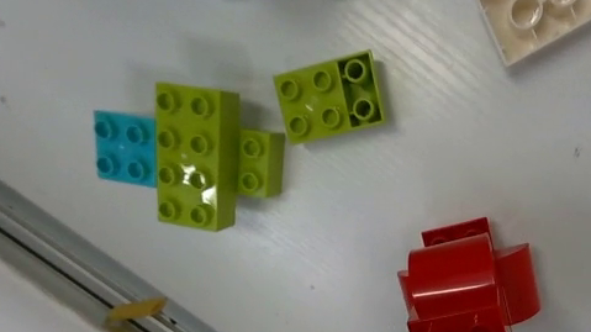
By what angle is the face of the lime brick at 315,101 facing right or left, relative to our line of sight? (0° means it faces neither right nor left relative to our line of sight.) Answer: left by 18°
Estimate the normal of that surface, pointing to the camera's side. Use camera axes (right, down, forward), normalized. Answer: (-0.34, 0.07, -0.94)
